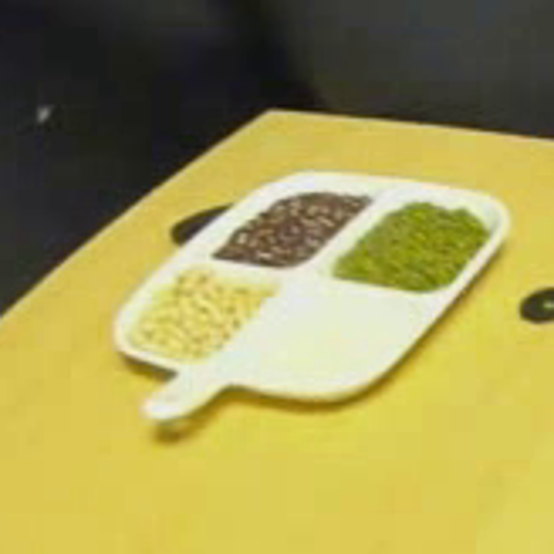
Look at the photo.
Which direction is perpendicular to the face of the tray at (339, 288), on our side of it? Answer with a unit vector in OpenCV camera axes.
x=-0.21, y=-0.80, z=-0.56
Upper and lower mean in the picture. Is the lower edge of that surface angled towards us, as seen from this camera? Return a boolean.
True
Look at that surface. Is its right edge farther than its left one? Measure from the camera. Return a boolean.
False
